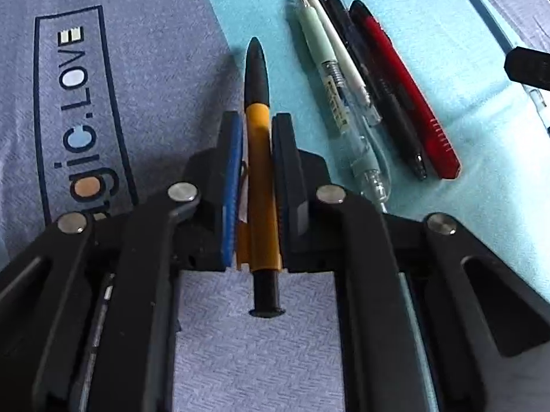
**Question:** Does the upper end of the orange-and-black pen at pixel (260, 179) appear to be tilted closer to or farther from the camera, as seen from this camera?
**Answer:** Farther

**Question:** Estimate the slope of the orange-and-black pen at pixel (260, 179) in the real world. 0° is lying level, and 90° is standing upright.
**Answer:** 10°

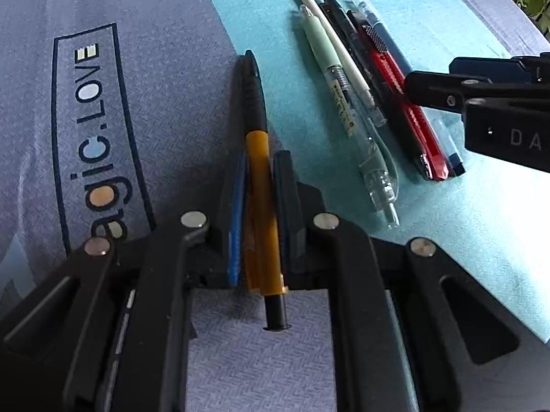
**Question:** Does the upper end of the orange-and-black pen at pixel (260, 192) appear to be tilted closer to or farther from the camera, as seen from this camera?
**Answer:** Farther

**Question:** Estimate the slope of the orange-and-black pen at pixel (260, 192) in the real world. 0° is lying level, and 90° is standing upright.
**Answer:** 6°

